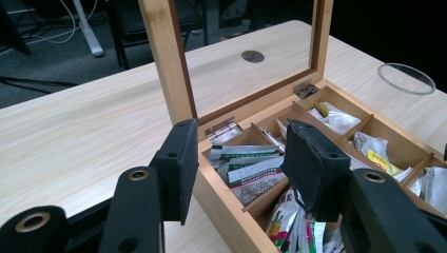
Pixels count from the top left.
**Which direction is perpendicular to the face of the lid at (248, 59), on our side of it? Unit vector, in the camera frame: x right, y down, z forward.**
[0.58, 0.36, -0.73]

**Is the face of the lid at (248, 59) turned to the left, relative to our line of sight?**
Nope

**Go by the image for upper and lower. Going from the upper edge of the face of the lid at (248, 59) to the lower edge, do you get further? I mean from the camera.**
Yep

